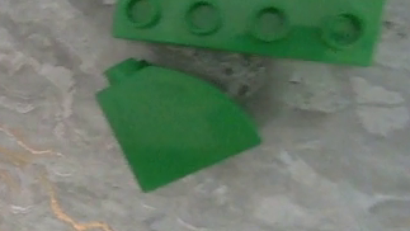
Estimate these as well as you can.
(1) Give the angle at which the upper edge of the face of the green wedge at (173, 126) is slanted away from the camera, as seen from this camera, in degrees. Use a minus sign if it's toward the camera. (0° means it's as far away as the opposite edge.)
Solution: -6
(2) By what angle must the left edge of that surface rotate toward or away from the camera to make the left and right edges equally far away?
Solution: turn it 7 degrees toward the camera
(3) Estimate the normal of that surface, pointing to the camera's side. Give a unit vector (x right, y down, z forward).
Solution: [-0.07, 0.08, -0.99]
